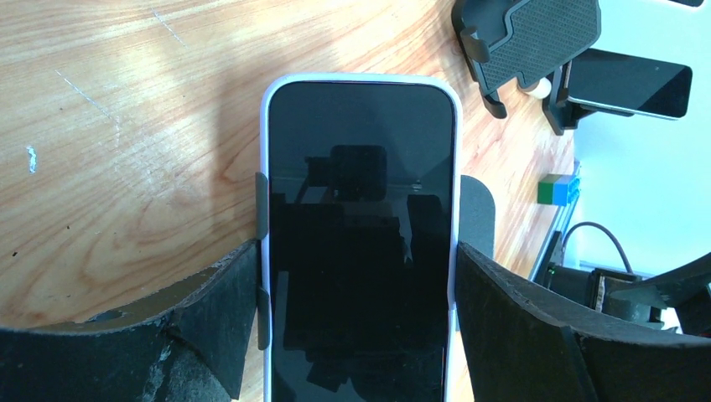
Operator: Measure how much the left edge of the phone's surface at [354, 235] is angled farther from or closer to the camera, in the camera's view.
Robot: Closer by 3 degrees
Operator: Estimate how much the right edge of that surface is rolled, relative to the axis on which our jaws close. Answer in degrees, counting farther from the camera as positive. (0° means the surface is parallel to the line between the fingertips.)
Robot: 4
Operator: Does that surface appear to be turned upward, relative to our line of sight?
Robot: No
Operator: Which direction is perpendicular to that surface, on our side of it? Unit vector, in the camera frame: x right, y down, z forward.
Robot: [0.06, 0.08, -1.00]
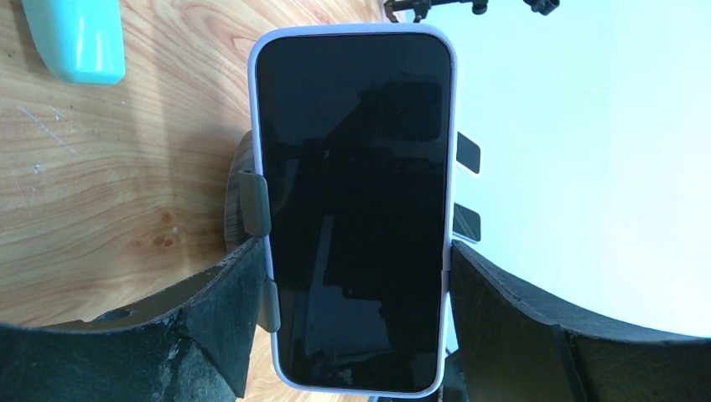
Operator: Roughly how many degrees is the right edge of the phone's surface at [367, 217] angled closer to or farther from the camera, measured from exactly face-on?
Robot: Closer by 6 degrees
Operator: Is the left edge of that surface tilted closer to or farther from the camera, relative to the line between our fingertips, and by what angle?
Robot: Farther by 7 degrees
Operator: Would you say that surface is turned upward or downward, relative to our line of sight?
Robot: Down
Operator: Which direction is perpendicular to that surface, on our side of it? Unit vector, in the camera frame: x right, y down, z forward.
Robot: [-0.13, 0.23, -0.96]
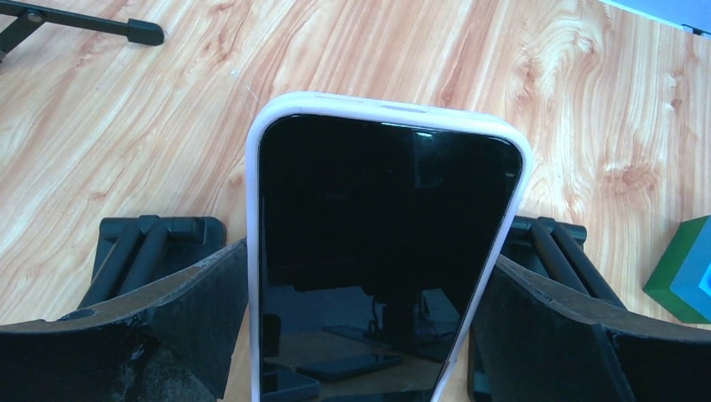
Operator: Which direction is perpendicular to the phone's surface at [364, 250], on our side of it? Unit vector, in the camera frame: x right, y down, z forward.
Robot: [0.05, 0.47, -0.88]
